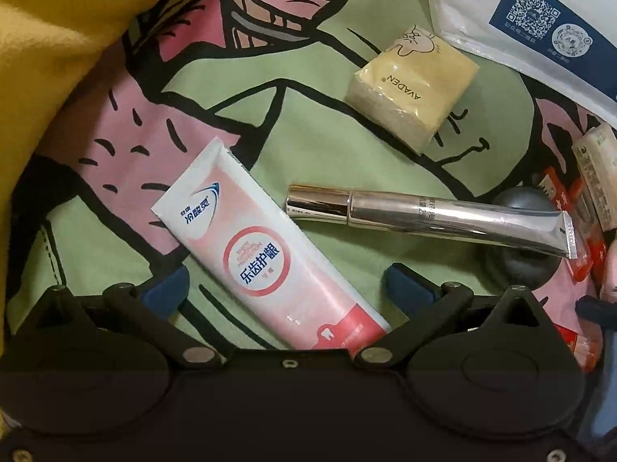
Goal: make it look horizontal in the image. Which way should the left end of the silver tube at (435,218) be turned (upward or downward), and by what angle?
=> Turn it 7 degrees down
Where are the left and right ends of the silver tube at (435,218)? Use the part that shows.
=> (286,199) and (579,235)
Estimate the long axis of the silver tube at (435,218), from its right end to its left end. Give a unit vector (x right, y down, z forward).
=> (-0.98, -0.14, 0.14)
